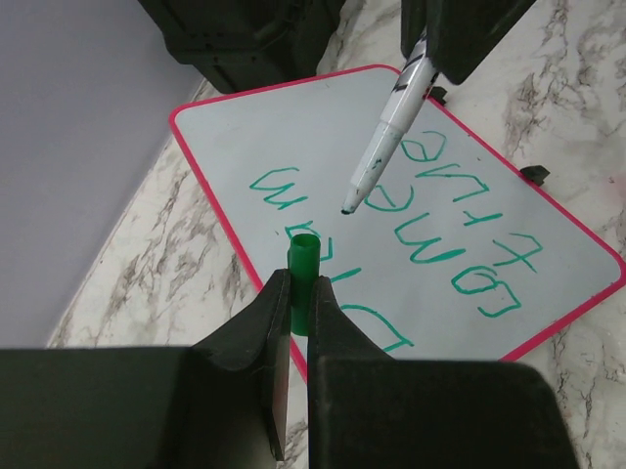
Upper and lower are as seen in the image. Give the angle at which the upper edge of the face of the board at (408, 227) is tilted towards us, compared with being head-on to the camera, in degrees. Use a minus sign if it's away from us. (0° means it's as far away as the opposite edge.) -41
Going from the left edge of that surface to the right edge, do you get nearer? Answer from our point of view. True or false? false
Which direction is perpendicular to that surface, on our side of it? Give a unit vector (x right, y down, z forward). x=0.09, y=-0.61, z=-0.79
